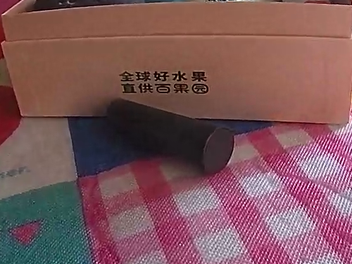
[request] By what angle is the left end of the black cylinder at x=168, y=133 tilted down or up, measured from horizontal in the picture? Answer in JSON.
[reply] {"direction": "up", "degrees": 20}
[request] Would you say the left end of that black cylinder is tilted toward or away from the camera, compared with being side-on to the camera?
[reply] Away.
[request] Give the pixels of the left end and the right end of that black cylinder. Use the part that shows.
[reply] x=106, y=111 and x=230, y=156
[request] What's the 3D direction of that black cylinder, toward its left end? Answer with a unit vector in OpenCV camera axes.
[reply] x=-0.70, y=-0.25, z=0.67
